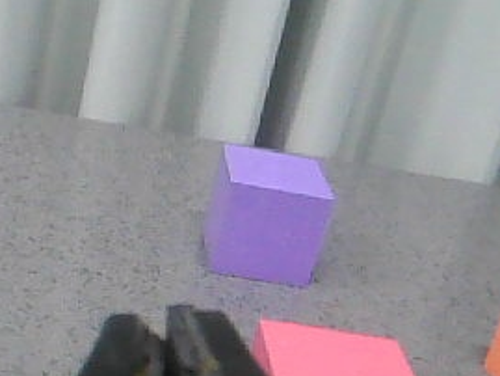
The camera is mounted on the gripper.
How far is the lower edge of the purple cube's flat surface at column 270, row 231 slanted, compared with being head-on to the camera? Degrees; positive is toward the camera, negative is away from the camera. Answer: -28
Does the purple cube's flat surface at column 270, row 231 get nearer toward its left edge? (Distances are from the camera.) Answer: Yes
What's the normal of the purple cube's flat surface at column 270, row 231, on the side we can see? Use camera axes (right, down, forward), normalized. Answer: (0.11, 0.42, -0.90)
